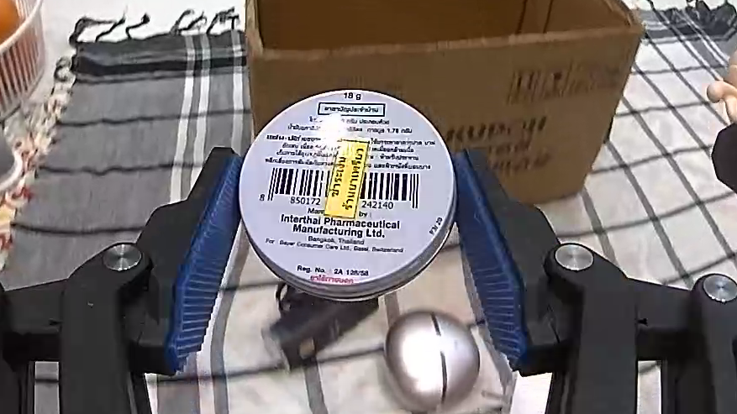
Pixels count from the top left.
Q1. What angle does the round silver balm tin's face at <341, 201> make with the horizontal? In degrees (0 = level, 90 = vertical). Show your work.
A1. Normal (right, down, forward): x=-0.04, y=-0.34, z=-0.94
Up: x=0.05, y=-0.63, z=-0.78
Result: 20°

